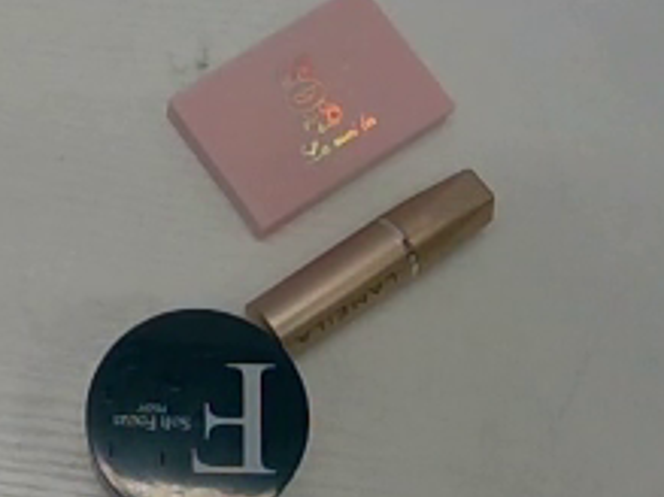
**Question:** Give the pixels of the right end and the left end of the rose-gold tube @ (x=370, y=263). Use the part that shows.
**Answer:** (x=486, y=186) and (x=262, y=336)

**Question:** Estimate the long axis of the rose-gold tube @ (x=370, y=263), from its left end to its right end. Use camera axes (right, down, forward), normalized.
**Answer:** x=0.79, y=-0.53, z=0.32

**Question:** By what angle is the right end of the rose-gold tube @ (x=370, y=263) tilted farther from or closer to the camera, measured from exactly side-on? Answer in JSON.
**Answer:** {"direction": "farther", "degrees": 20}

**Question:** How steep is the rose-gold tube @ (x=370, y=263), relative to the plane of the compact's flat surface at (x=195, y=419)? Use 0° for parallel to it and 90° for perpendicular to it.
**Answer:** 0°.

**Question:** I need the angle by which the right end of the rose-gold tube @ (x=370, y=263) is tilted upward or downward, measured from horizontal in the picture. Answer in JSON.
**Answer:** {"direction": "up", "degrees": 34}

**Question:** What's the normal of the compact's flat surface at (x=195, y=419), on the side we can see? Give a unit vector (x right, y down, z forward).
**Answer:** x=0.19, y=-0.31, z=-0.93

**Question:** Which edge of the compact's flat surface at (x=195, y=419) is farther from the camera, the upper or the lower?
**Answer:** The upper edge.

